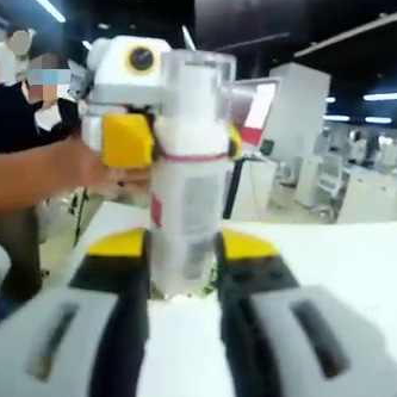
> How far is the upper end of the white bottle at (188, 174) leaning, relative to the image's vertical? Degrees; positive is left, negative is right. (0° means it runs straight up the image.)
-4
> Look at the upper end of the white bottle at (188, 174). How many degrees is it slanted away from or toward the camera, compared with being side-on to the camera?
toward by 23 degrees
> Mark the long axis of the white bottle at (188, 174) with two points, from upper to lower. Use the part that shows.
(197, 51) and (178, 296)
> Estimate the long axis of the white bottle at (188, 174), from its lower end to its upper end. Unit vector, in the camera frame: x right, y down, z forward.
[0.08, -0.92, -0.39]
